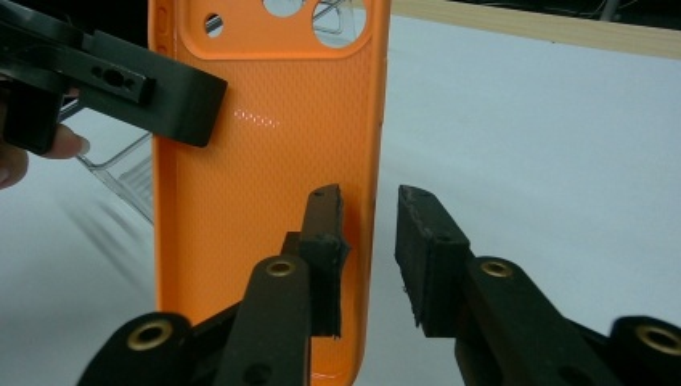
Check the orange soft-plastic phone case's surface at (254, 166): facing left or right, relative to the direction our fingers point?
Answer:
Left
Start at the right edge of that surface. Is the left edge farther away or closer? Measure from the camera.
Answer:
Farther away
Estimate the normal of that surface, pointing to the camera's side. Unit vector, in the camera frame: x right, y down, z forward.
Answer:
[-0.17, 0.12, -0.98]
